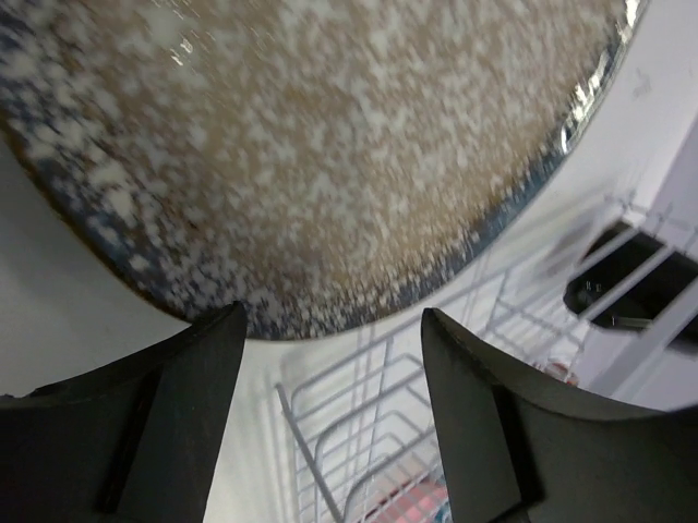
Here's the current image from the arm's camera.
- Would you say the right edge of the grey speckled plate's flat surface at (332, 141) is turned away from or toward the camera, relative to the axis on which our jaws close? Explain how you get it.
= Normal (right, down, forward): (0.61, 0.52, -0.60)
Line between the fingertips: (1.00, 0.01, 0.00)
Result: away
